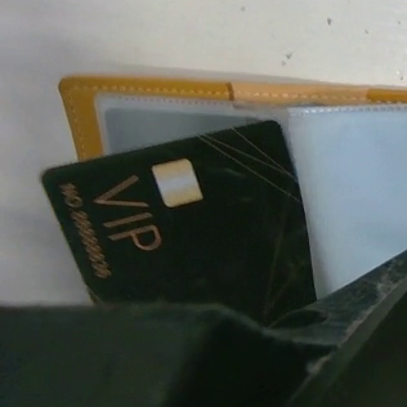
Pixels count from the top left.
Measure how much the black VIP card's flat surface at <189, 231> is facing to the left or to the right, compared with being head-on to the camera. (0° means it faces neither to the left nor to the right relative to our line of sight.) 4° left
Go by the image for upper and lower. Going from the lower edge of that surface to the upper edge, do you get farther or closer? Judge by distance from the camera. closer
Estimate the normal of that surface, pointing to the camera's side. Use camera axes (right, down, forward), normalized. (-0.06, 0.12, -0.99)
